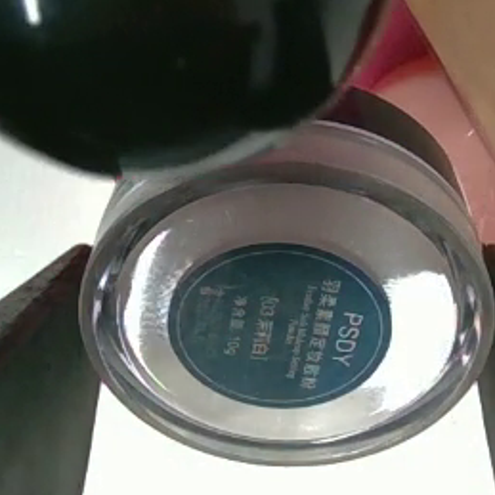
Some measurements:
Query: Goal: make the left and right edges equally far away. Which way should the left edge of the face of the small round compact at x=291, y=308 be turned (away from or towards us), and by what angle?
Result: Turn it towards us by 3°.
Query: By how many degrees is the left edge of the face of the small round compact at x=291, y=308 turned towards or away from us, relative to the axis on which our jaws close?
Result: Away by 2°.
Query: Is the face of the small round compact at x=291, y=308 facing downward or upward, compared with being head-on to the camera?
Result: Down.
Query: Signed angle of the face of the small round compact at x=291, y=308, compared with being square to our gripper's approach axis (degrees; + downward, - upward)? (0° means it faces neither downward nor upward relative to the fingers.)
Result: -24
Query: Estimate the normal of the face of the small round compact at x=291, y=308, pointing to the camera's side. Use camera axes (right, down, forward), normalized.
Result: x=-0.09, y=0.54, z=-0.84
